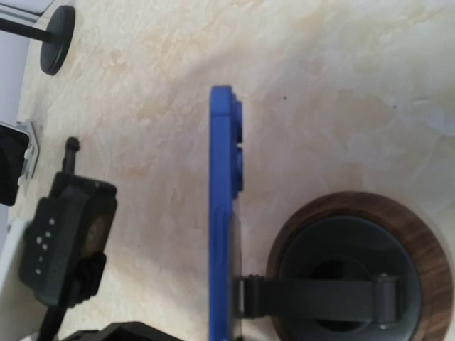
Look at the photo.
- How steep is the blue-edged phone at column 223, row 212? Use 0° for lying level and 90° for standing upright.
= 3 degrees
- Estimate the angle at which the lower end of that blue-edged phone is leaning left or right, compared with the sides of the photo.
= 1 degree left
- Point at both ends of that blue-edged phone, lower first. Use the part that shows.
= column 222, row 340 and column 225, row 86
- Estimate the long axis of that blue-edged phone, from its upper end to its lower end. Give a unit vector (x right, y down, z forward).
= (-0.01, 0.98, -0.21)
